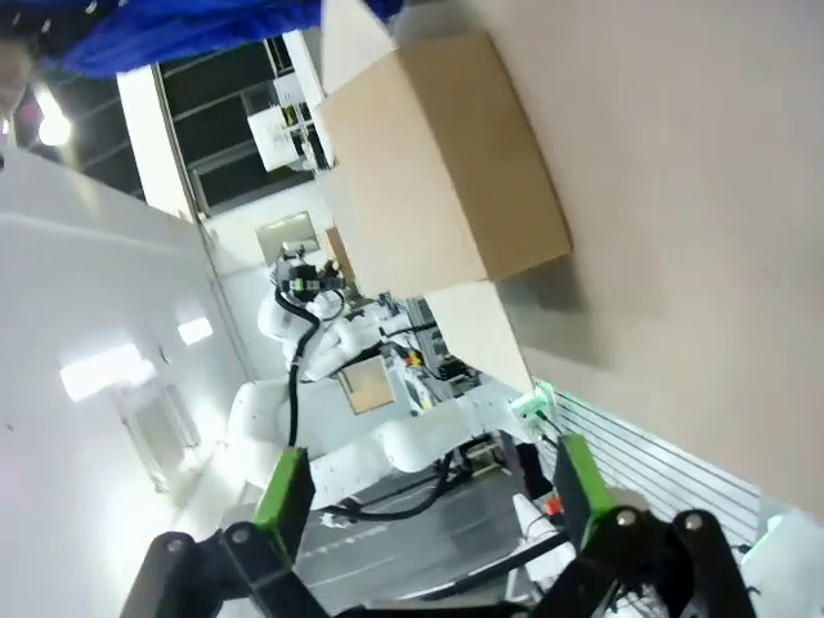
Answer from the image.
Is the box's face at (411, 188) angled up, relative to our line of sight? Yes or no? No
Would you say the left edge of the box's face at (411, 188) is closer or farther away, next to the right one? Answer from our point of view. Farther away
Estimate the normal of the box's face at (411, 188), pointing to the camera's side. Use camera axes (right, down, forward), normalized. [-0.80, 0.39, -0.46]
